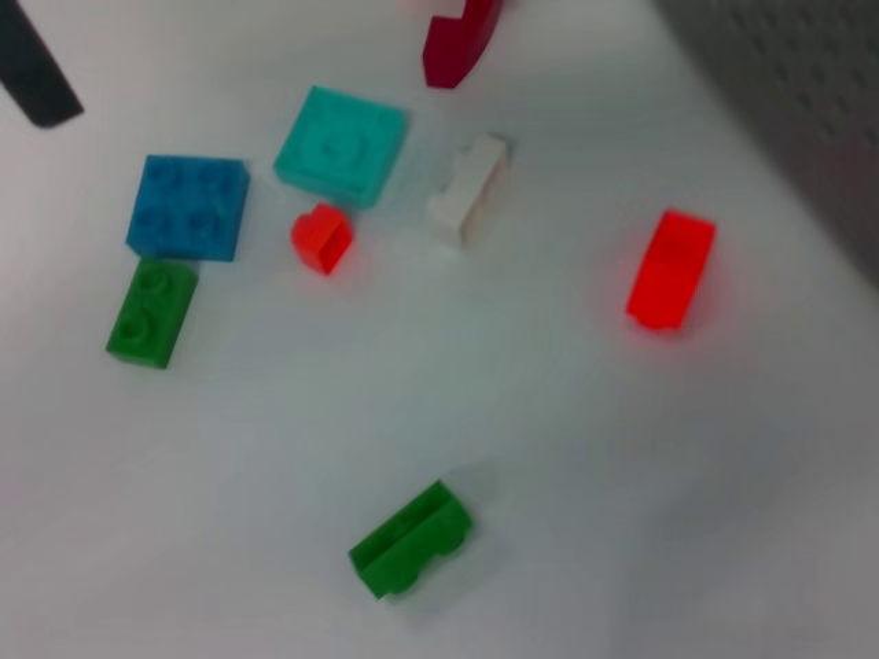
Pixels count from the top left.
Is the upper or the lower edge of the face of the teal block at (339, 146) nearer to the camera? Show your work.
Normal (right, down, forward): (-0.06, -0.33, -0.94)
Result: The lower edge.

